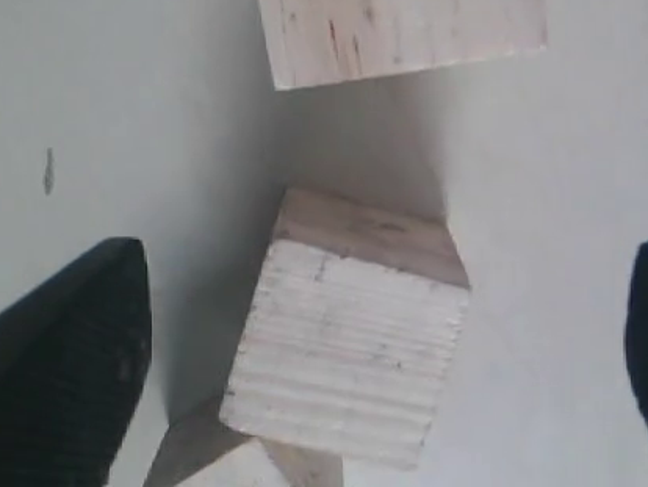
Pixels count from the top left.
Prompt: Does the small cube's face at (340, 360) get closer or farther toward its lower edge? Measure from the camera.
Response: Farther.

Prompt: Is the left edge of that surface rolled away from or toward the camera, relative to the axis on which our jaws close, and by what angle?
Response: Toward by 2°.

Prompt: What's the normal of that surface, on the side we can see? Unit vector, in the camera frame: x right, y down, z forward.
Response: x=-0.03, y=0.32, z=-0.95

